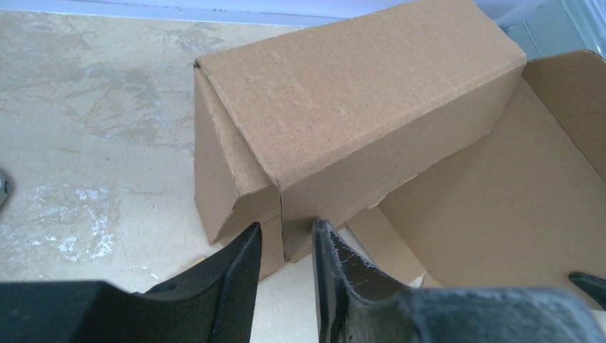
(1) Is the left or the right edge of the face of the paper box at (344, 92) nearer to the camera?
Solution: the left edge
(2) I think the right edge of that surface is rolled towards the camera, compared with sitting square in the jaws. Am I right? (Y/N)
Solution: N
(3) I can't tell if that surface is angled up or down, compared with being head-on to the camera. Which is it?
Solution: up
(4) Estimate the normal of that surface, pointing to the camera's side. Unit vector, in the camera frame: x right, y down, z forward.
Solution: (0.17, -0.43, -0.89)
